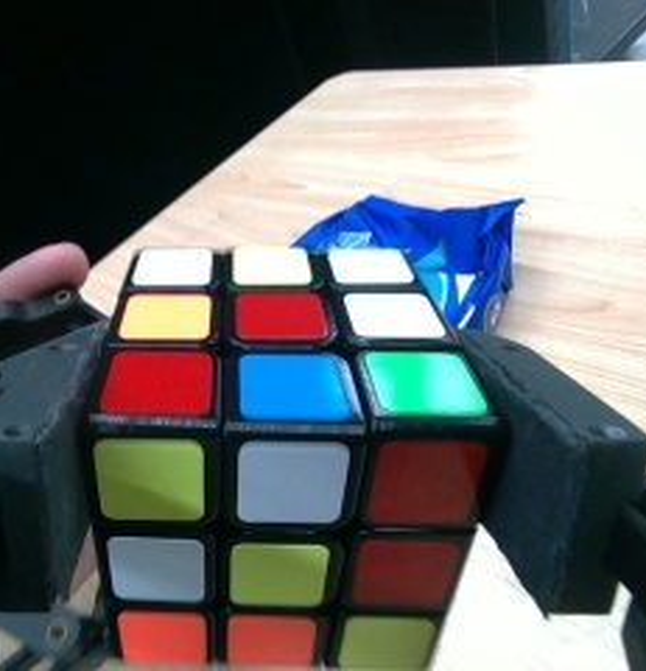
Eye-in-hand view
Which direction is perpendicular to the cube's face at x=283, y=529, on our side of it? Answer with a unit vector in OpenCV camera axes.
(0.15, 0.49, -0.86)
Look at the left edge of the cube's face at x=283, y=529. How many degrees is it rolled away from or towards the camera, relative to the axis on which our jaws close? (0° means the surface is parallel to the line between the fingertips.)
1° towards.
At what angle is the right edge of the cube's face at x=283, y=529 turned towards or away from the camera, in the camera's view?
8° away.
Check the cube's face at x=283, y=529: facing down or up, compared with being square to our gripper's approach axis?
Down.
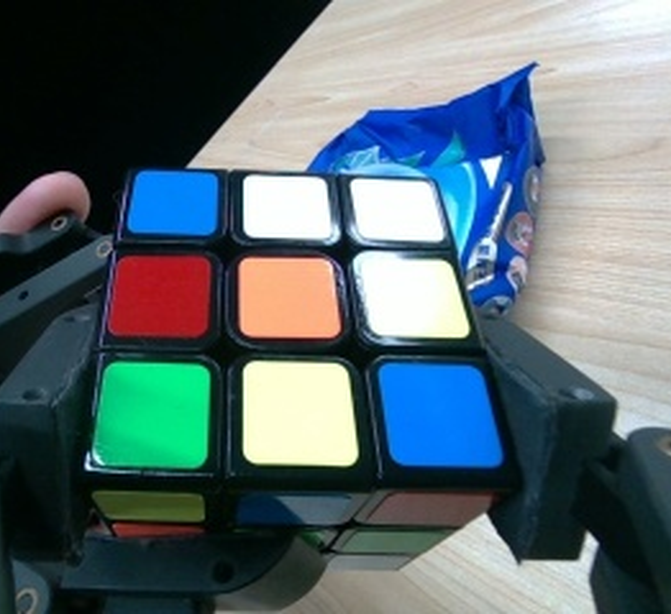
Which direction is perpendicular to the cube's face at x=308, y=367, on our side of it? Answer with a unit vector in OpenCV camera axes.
(0.25, -0.55, -0.80)
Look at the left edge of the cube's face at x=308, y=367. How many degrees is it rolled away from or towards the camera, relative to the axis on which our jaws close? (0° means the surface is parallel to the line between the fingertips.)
5° towards.
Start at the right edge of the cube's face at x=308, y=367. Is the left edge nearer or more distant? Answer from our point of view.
Nearer.
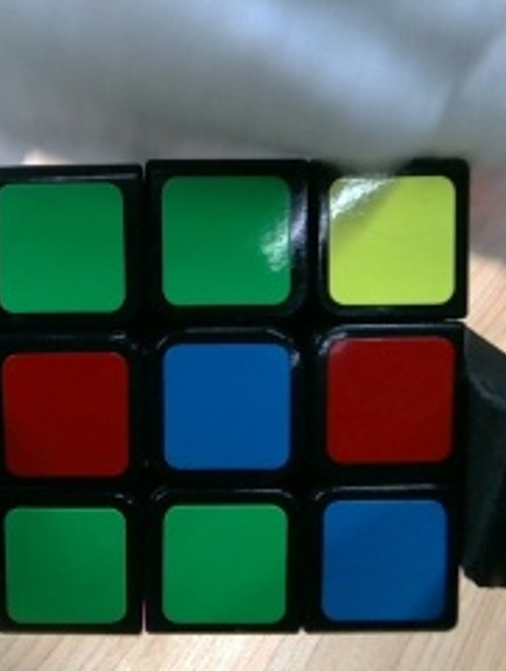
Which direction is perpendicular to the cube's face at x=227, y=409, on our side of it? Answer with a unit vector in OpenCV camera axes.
(0.10, 0.16, -0.98)
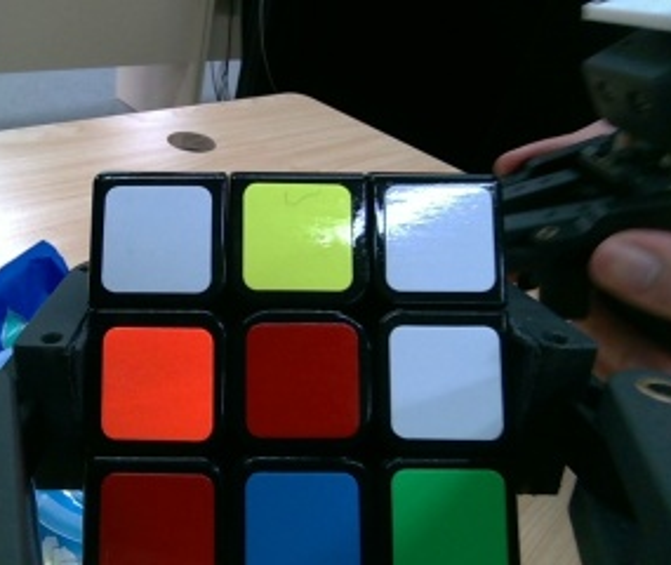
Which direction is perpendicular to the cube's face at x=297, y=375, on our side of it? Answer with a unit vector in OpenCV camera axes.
(0.18, -0.15, -0.97)
